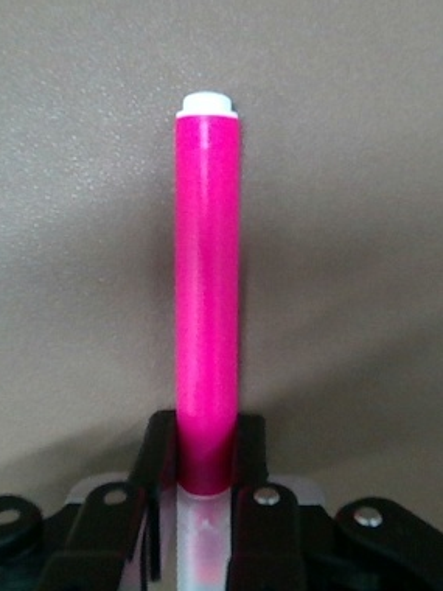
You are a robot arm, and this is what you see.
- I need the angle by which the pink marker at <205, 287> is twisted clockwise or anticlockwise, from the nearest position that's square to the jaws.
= 2° clockwise
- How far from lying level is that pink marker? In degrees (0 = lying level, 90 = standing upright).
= 3°
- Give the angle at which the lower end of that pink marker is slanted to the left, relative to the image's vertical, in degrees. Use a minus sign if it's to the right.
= 0
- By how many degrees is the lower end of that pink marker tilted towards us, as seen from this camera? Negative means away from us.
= -14
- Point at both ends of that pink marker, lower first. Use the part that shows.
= <204, 495> and <207, 92>
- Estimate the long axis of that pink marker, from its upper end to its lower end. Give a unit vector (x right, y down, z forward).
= x=-0.01, y=0.97, z=0.24
